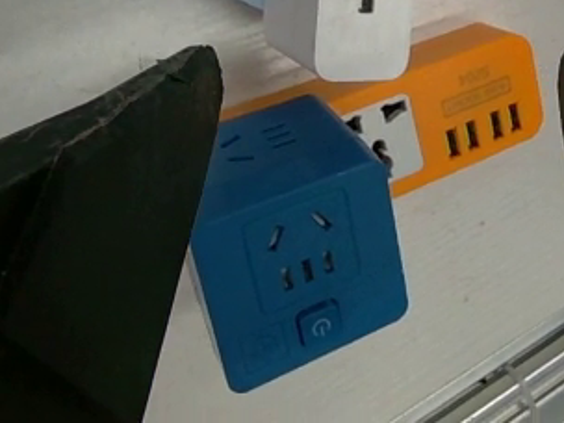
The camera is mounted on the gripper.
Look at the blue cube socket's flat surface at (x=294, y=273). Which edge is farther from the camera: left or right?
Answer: right
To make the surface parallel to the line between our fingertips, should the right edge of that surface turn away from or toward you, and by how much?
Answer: turn it toward me by 26 degrees
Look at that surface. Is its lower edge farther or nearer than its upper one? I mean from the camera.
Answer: farther
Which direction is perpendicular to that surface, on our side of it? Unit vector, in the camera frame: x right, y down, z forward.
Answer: (0.28, 0.45, -0.85)
